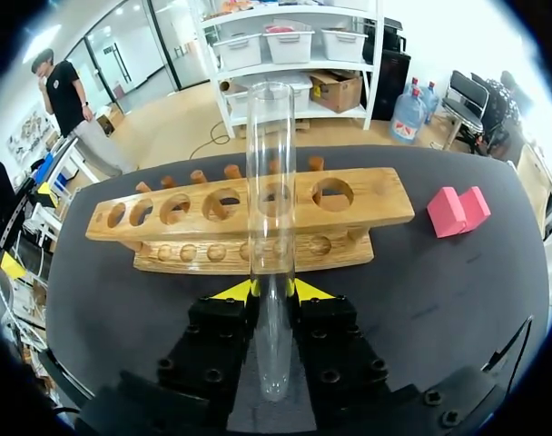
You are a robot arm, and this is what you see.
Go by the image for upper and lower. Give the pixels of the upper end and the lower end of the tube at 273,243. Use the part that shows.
271,82 and 278,401
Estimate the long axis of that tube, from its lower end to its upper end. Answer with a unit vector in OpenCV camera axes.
x=-0.02, y=-1.00, z=-0.02
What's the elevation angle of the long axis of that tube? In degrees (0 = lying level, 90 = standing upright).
31°
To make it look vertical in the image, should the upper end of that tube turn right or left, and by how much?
Turn it 1° right
